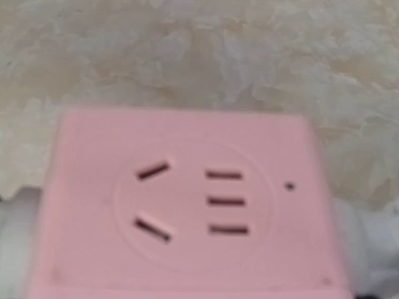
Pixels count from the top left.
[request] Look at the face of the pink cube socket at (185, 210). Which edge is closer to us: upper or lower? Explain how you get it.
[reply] Normal (right, down, forward): (0.06, -0.64, -0.77)
Result: lower
